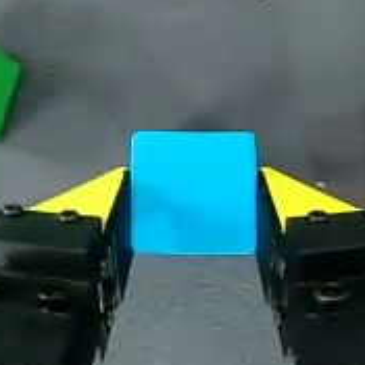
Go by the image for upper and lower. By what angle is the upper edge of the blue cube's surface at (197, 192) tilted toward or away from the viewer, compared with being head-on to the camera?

0 degrees.

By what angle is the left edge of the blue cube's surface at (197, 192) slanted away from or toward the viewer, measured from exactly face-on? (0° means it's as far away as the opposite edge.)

Away by 1 degree.

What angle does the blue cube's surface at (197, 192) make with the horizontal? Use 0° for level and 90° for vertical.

3 degrees.

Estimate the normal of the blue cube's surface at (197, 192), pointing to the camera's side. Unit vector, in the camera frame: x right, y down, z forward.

x=-0.04, y=-0.02, z=-1.00

